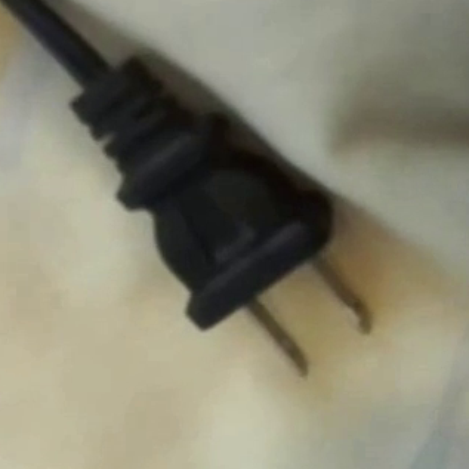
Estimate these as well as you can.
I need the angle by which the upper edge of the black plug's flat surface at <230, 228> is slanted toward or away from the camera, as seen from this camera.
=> 10 deg toward the camera.
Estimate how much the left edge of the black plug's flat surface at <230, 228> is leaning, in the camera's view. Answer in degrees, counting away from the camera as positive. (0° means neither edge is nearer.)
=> 13
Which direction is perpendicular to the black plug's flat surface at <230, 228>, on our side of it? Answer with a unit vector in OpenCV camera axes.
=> [-0.21, 0.18, -0.96]
